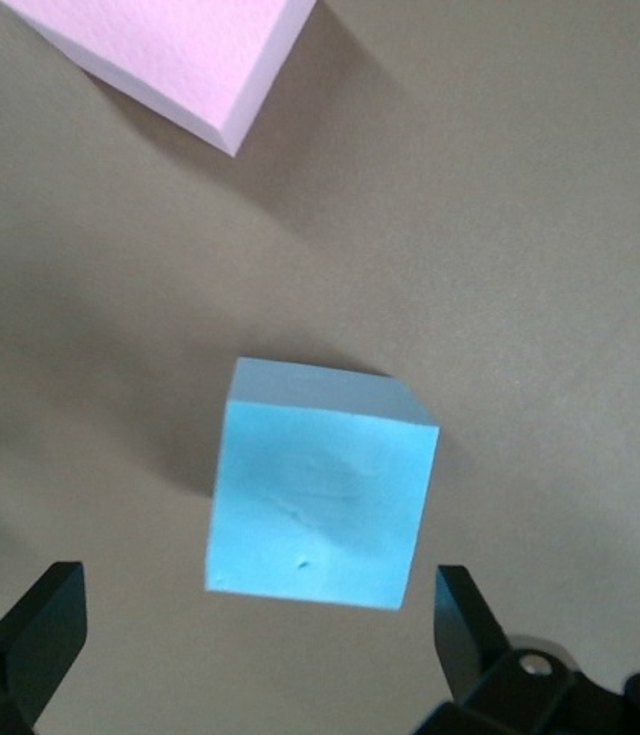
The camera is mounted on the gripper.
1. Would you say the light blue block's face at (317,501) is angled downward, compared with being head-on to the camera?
yes
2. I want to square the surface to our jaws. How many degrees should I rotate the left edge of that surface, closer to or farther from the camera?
turn it farther from the camera by 1°
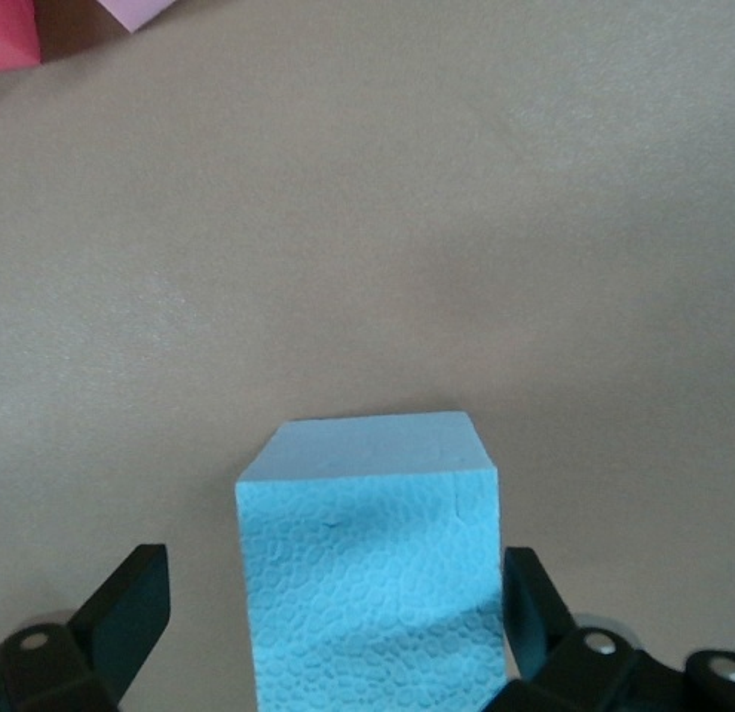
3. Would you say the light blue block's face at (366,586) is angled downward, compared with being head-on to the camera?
yes
